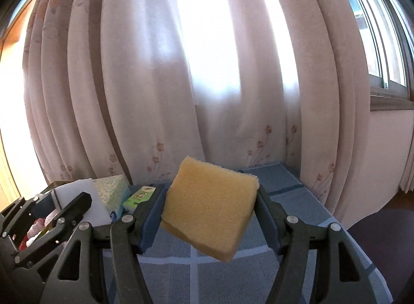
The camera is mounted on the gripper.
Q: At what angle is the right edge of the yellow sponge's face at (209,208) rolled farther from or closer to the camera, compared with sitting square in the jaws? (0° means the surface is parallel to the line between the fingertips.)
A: 12° closer
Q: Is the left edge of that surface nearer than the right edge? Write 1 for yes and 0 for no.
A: 0
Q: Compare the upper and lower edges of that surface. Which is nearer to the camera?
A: lower
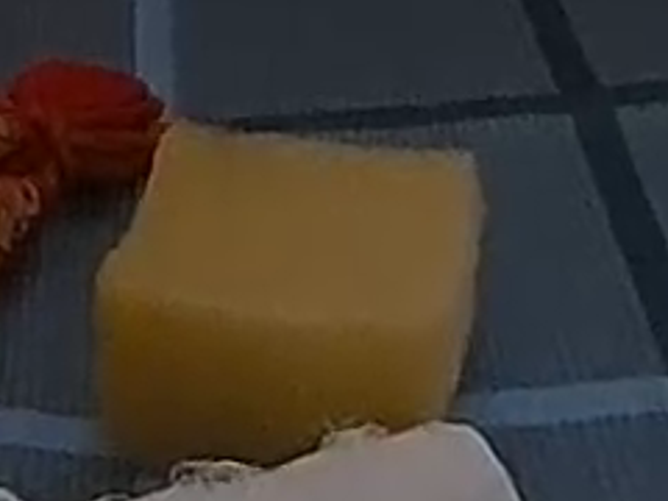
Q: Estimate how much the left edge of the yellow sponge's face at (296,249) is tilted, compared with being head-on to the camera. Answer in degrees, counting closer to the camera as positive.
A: -2
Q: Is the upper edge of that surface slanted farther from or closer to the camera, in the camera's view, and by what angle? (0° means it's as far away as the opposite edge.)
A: 51° farther
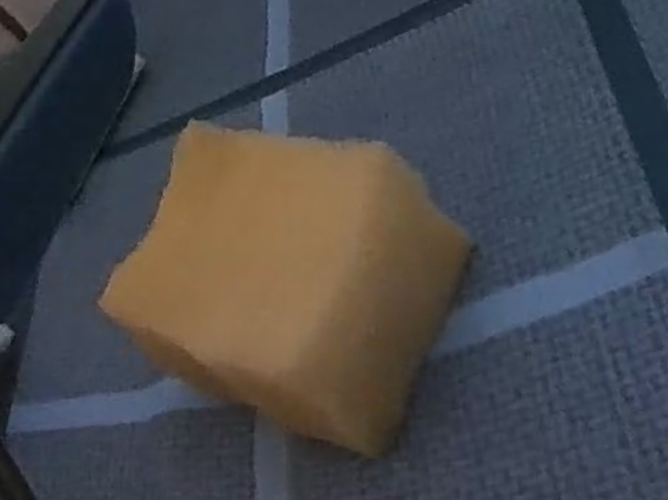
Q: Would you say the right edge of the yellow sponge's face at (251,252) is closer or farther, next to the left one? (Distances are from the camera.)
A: closer
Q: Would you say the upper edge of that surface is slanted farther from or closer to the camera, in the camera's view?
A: farther
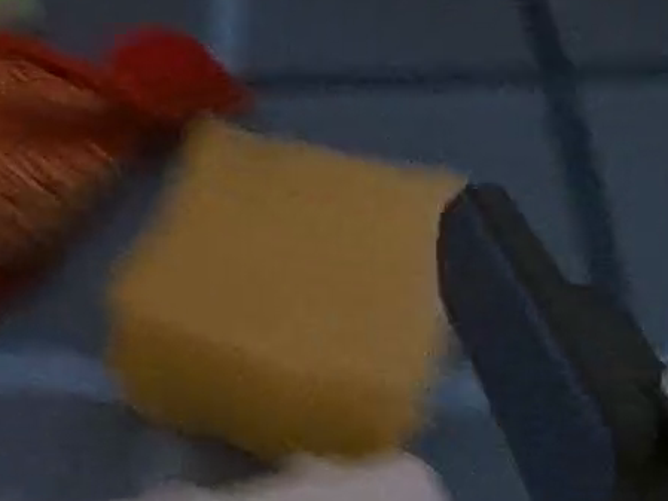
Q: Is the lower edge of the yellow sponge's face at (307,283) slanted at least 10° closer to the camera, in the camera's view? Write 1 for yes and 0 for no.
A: 1
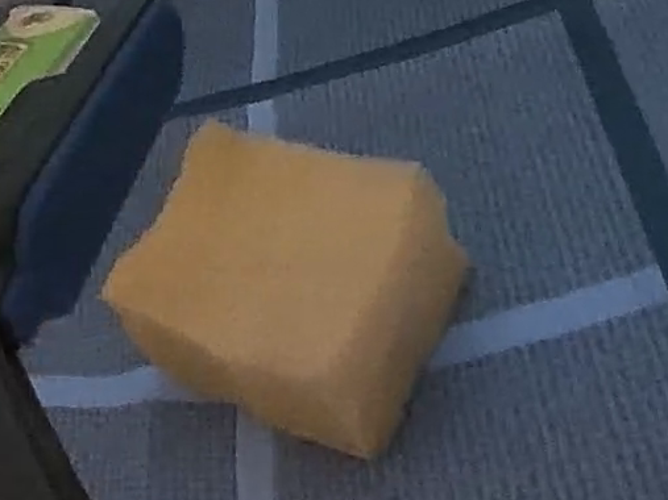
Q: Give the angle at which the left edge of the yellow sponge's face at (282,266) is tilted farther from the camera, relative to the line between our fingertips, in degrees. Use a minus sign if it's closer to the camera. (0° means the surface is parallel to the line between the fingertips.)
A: 17
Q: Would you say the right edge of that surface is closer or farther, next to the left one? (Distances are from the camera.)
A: closer
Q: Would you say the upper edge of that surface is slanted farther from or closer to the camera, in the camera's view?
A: farther
